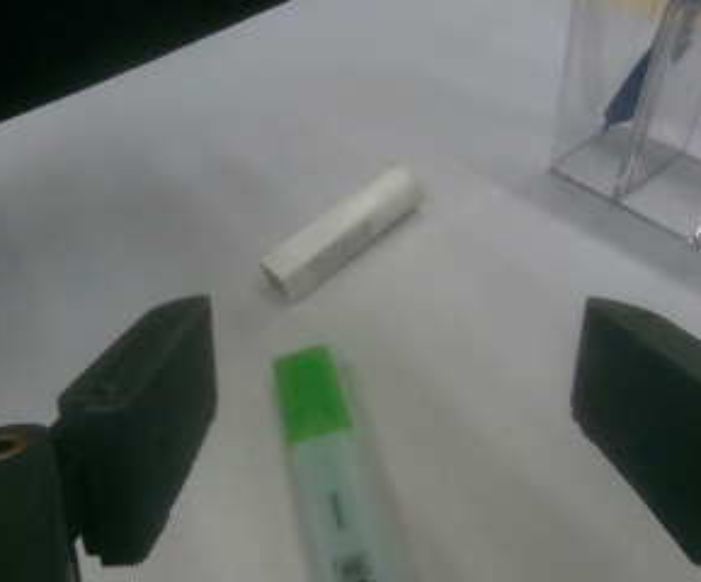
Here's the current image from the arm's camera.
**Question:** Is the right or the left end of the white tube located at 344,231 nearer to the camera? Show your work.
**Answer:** Ends: left 271,284; right 418,177
Axis, right to left (right, down, forward): (-0.74, 0.58, -0.33)
Result: Left

